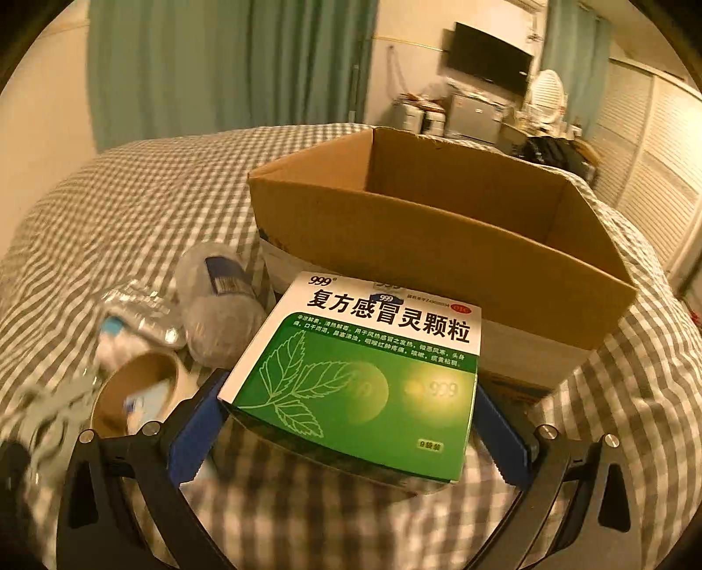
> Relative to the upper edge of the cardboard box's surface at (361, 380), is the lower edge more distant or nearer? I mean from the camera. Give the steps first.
Normal (right, down, forward): (-0.03, -0.72, -0.69)
Result: Nearer
